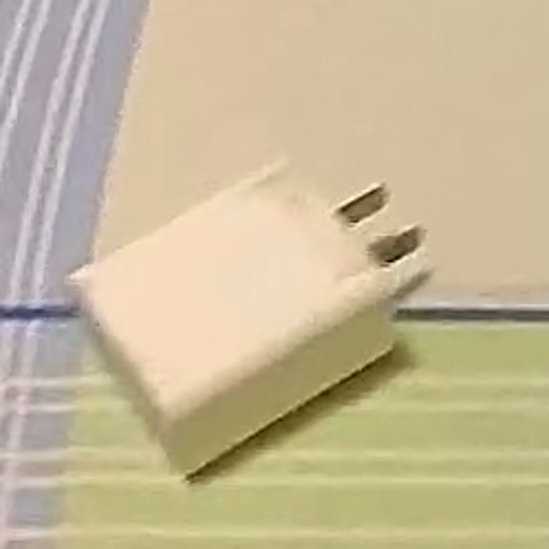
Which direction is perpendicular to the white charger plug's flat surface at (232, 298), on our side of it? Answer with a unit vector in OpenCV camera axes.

(-0.07, -0.56, -0.82)

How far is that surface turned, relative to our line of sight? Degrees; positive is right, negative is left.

-7

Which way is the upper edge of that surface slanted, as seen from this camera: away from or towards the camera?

away from the camera

